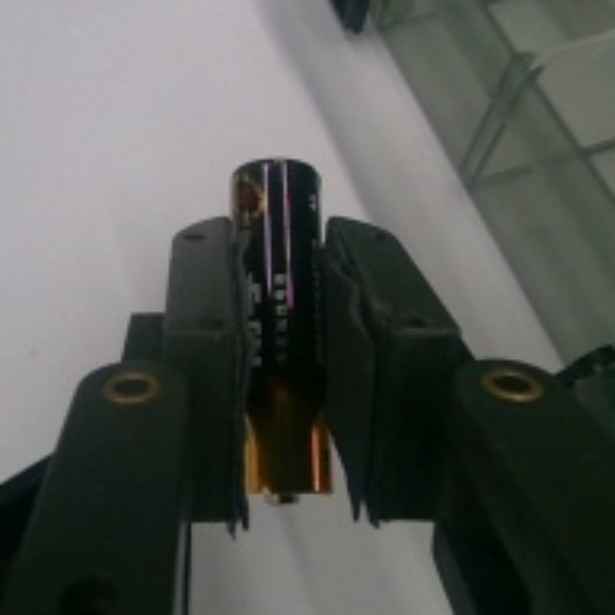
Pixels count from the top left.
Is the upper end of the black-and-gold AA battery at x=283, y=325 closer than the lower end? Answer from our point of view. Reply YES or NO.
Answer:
NO
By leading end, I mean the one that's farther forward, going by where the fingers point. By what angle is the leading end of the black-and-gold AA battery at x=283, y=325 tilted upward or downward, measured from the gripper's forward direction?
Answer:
51 deg up
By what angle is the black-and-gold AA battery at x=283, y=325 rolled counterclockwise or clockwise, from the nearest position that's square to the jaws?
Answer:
2 deg CCW
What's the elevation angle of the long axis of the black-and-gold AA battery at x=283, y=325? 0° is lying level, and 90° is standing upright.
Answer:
6 deg
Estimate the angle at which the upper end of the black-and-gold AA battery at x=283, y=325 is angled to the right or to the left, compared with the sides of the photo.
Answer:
3 deg left
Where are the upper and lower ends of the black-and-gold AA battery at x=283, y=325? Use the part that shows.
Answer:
x=274, y=160 and x=293, y=501
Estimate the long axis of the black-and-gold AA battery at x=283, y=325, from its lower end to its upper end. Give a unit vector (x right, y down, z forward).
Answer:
x=-0.06, y=-0.97, z=0.25
